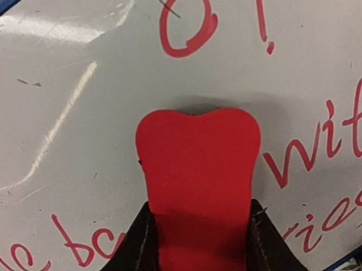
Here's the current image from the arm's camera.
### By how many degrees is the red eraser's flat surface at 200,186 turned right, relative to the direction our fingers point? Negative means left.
-5

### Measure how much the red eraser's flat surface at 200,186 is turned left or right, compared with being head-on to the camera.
Left by 4°.

